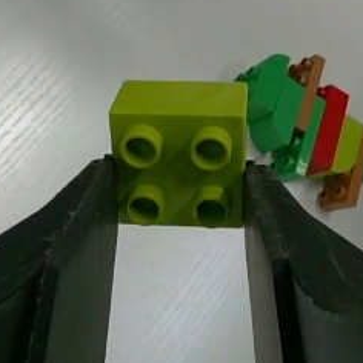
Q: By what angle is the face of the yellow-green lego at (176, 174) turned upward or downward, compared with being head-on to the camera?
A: Downward by 29 degrees
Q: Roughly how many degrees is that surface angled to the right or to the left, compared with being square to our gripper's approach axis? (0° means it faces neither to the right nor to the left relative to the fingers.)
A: To the left by 5 degrees
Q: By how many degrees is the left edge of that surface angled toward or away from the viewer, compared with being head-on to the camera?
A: Away from the viewer by 7 degrees
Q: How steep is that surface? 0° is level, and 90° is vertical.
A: 50 degrees
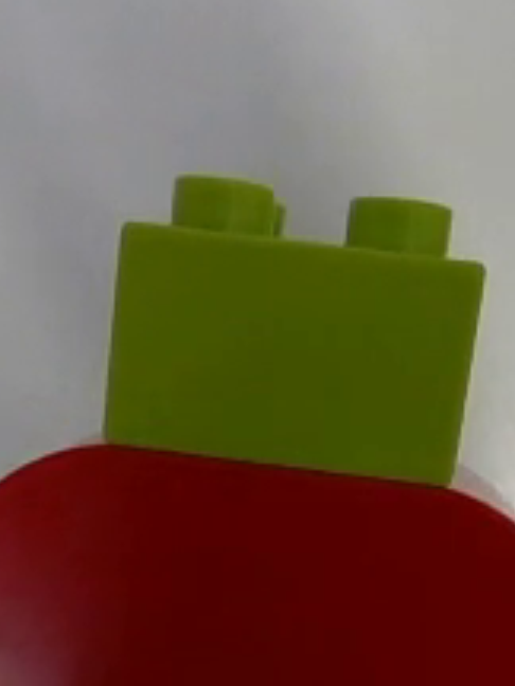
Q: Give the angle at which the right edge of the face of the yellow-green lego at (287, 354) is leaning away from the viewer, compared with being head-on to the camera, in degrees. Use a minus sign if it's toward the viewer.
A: -4
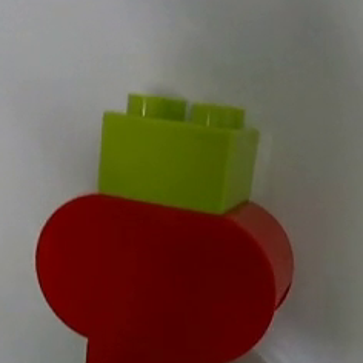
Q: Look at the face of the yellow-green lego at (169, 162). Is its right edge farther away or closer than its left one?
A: Closer
